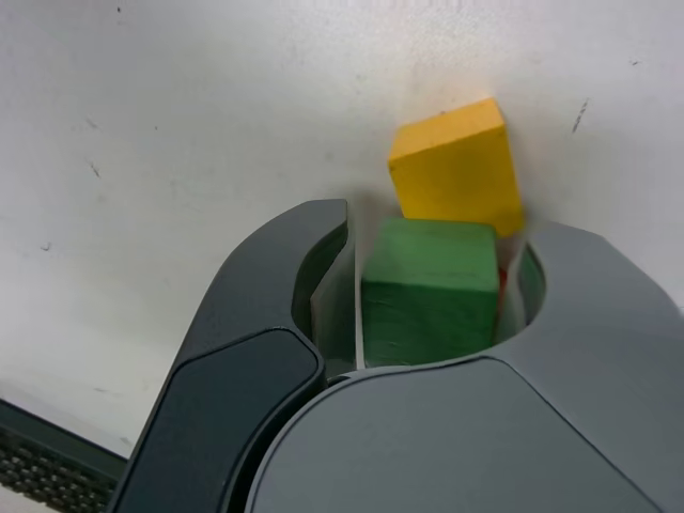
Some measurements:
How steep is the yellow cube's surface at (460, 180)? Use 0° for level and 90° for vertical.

0 degrees

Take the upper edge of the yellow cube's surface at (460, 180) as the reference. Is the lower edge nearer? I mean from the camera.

no

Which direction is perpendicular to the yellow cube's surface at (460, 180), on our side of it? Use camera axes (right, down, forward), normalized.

(-0.20, 0.54, -0.82)

